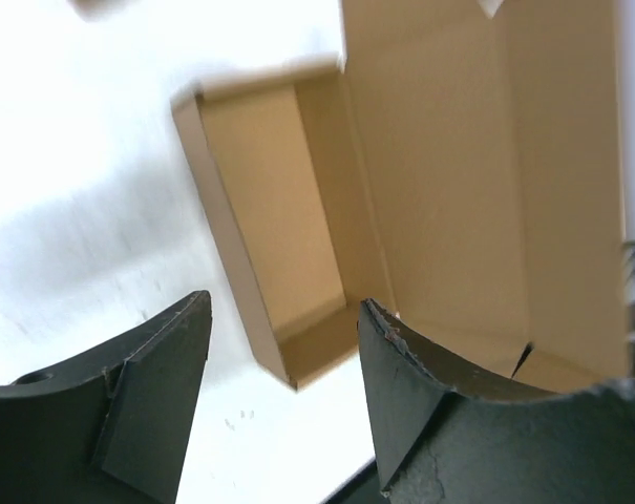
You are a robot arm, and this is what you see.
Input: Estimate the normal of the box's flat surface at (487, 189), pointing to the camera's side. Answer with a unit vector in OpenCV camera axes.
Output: x=-0.72, y=0.38, z=-0.58
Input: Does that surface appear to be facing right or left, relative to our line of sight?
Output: left
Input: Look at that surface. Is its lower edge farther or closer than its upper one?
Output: farther
